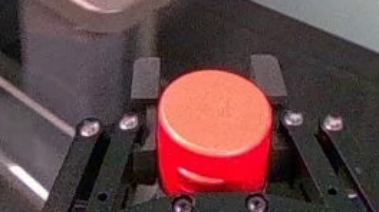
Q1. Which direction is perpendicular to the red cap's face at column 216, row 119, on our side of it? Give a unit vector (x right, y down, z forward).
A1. (-0.01, -0.76, -0.65)

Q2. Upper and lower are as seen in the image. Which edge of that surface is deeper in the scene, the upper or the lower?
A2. upper

